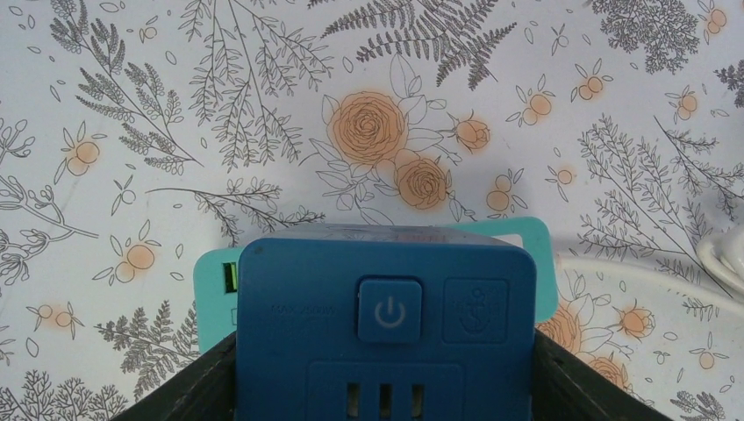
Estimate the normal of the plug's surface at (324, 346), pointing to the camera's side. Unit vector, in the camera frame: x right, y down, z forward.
[0.03, 0.02, -1.00]
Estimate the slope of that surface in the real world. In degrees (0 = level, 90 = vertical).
7°
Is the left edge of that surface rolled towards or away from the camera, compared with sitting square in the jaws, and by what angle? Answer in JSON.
{"direction": "towards", "degrees": 3}
